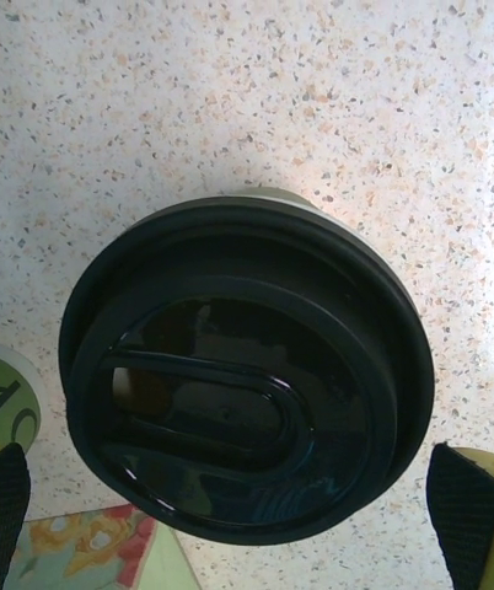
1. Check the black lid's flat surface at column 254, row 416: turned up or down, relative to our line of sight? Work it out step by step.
Normal (right, down, forward): [-0.11, 0.38, -0.92]
Result: Down
